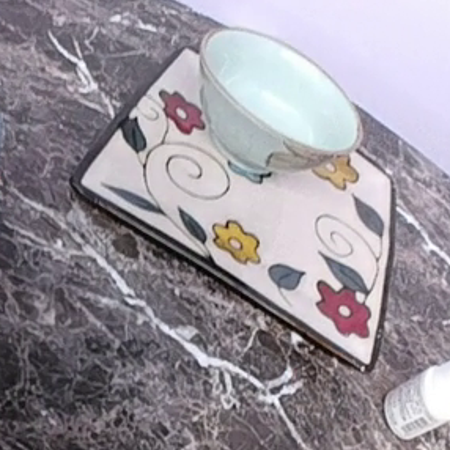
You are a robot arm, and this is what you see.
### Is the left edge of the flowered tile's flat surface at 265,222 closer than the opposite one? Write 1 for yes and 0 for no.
1

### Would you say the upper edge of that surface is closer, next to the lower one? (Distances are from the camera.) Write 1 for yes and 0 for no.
0

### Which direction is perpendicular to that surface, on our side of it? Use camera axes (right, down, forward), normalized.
(0.44, -0.62, -0.65)

